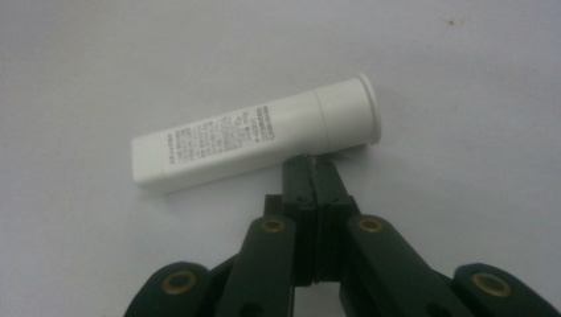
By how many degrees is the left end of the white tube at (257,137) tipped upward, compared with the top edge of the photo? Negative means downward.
-15
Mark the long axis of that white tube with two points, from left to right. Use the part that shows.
(132,172) and (376,104)
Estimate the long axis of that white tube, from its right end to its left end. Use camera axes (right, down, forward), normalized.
[-0.96, 0.26, 0.06]
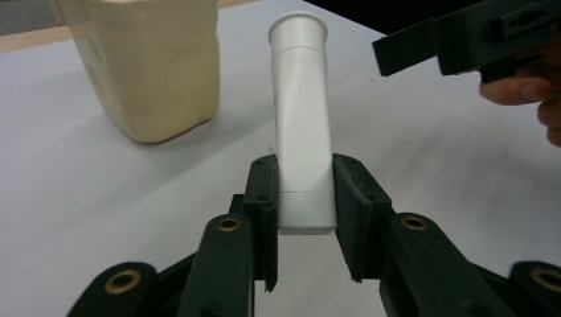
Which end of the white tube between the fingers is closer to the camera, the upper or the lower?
The lower end.
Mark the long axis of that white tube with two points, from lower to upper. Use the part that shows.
(309,234) and (294,12)
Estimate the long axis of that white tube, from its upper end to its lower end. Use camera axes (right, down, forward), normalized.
[0.04, 0.94, -0.34]
